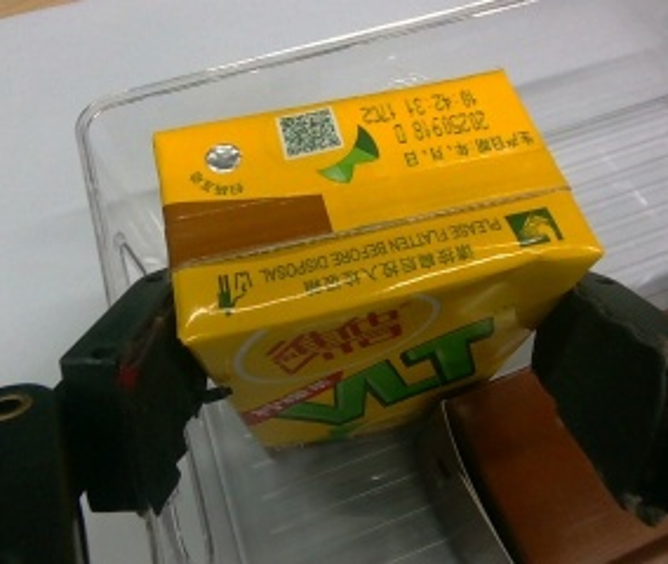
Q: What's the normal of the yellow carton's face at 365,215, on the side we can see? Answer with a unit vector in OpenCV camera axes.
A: x=0.01, y=-0.42, z=-0.91
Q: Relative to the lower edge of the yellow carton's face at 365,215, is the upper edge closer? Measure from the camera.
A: no
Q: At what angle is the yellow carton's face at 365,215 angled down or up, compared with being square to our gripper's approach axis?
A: up by 43 degrees
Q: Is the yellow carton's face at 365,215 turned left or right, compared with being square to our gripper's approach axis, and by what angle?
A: left by 1 degree
